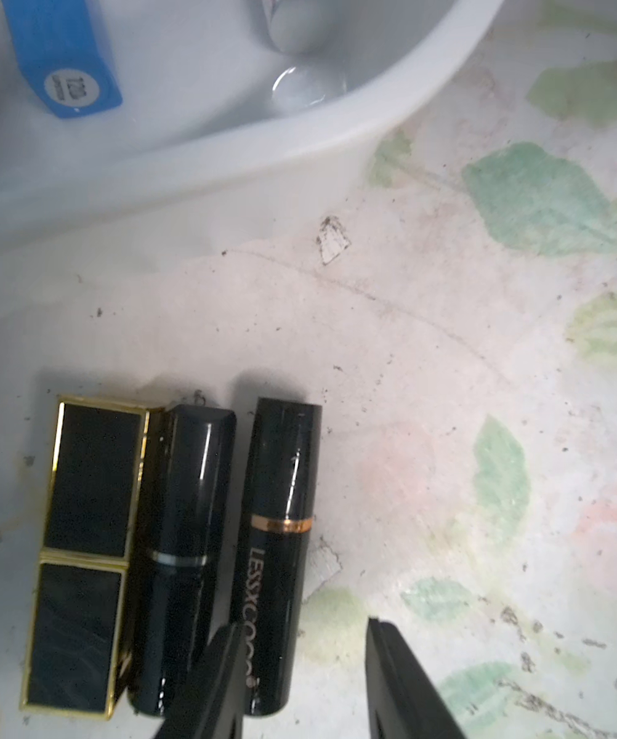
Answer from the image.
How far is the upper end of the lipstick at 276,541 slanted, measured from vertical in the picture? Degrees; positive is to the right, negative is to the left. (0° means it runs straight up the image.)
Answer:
5
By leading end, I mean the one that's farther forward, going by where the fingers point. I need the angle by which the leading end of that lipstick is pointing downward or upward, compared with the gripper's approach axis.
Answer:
60 degrees upward
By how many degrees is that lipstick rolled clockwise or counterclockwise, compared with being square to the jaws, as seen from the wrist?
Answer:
6 degrees clockwise
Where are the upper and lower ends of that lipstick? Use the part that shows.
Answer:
287,400 and 262,716
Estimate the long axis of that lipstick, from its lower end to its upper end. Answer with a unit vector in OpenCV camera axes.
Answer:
[0.08, -0.99, 0.11]
